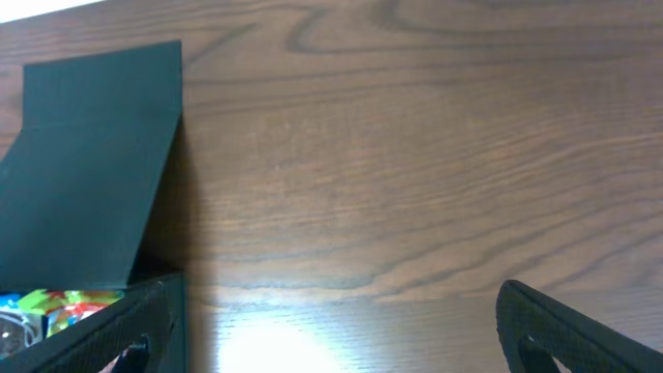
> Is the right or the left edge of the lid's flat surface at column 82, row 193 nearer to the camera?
right
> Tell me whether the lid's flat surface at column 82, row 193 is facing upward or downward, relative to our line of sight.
up
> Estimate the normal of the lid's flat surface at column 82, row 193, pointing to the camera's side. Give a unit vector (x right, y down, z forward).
(-0.16, -0.50, -0.85)
